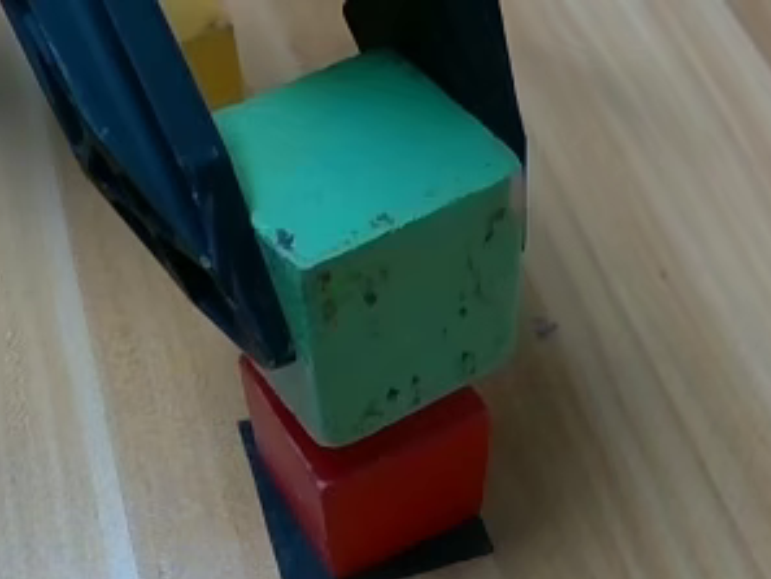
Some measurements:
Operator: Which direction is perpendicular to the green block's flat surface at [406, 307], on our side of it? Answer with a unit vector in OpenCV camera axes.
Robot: [0.49, 0.51, -0.70]
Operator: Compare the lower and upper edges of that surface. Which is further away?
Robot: Lower
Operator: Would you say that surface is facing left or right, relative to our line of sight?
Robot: Right
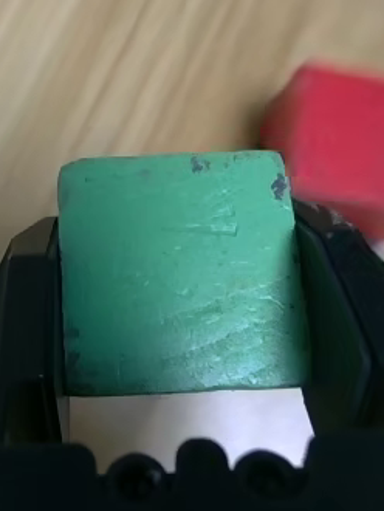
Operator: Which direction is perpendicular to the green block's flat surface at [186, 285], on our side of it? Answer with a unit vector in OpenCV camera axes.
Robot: [0.09, -0.20, -0.97]
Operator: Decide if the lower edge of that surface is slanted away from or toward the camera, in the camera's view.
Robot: Toward
